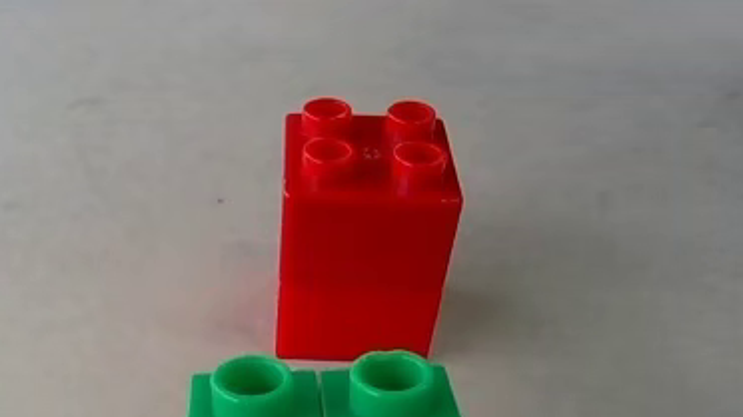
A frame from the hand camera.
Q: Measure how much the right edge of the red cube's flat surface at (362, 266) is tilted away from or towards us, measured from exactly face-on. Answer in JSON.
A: {"direction": "away", "degrees": 1}
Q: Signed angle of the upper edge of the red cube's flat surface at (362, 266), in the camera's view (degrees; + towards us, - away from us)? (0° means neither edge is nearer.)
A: 28
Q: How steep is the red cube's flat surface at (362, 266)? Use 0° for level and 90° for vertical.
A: 83°
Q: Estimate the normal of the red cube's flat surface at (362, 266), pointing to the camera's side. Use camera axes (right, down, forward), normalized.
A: x=0.02, y=0.41, z=-0.91
